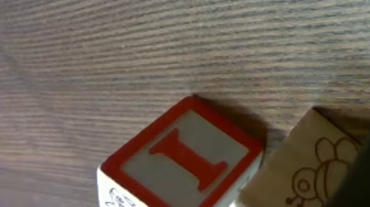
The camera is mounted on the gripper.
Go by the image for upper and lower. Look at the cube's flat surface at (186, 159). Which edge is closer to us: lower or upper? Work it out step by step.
Normal (right, down, forward): x=0.04, y=-0.56, z=-0.83
Result: Lower.
